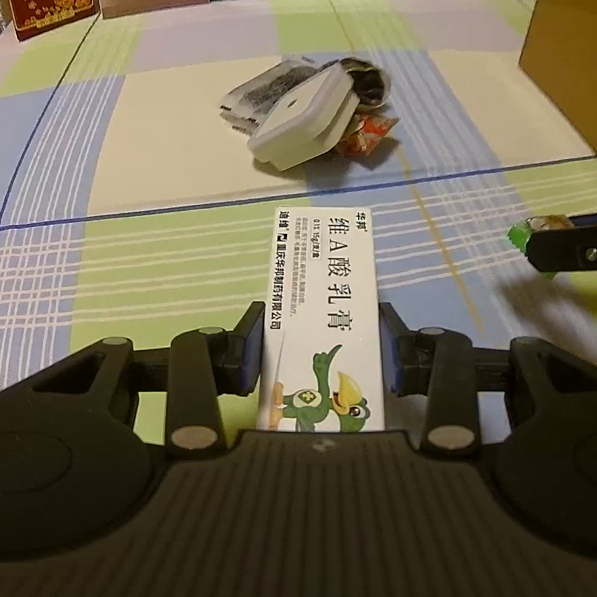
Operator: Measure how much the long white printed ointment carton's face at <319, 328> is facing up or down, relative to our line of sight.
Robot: 25 degrees up
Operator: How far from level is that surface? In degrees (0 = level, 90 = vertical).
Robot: 2 degrees
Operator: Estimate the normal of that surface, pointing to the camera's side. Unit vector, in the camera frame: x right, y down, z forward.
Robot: (-0.03, -0.48, -0.88)
